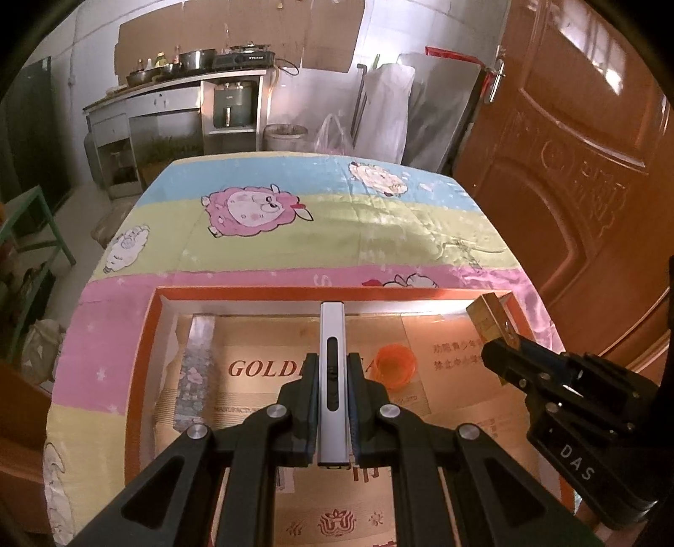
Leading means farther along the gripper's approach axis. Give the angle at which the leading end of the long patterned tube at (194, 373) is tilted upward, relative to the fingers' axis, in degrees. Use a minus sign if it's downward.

32

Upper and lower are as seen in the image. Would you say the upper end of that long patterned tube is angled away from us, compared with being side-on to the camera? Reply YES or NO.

YES

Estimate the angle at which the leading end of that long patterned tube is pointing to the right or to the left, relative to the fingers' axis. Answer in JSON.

{"direction": "left", "degrees": 8}

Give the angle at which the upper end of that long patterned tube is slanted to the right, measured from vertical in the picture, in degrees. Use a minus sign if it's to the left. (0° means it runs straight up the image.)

9

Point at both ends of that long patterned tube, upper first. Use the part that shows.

(206, 314) and (187, 433)

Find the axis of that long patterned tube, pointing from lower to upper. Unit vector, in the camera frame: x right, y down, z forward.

x=-0.13, y=-0.67, z=0.73

